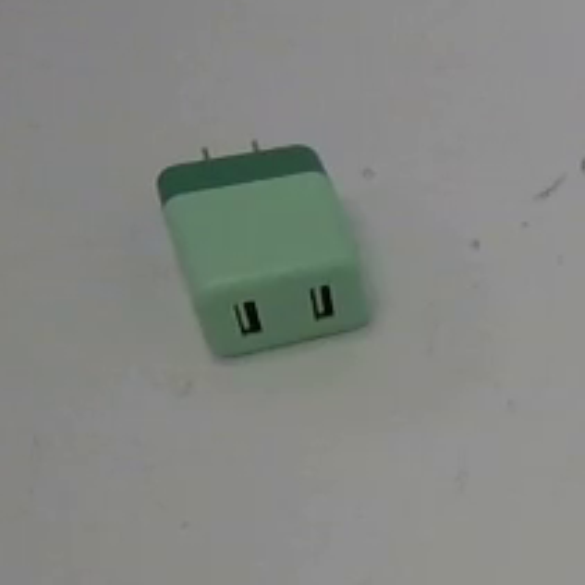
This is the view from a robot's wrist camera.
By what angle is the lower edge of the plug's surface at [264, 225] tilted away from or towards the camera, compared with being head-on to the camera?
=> 40 degrees towards
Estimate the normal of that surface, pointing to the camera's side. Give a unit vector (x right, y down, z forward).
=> [-0.12, -0.59, -0.80]
